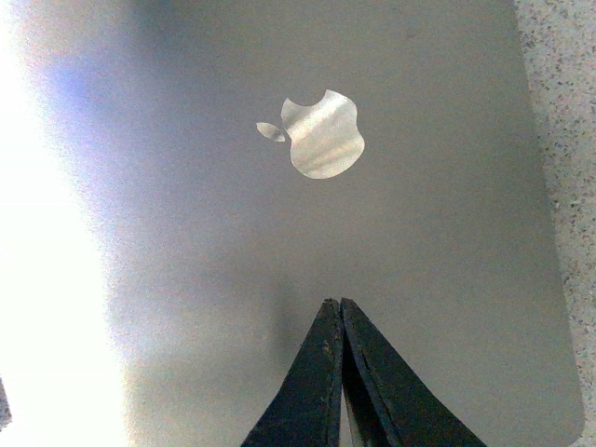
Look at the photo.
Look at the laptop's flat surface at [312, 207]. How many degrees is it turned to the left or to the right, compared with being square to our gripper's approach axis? To the right by 22°
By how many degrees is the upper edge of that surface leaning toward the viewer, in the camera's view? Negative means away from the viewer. -5
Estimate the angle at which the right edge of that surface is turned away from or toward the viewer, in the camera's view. Away from the viewer by 21°
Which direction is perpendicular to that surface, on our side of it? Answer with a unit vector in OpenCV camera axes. (0.33, -0.04, -0.94)
